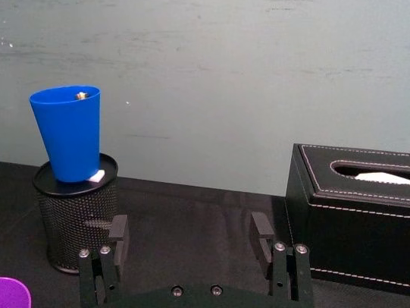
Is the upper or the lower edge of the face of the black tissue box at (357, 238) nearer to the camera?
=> The upper edge
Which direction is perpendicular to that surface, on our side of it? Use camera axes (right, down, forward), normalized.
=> (-0.12, 0.41, -0.91)
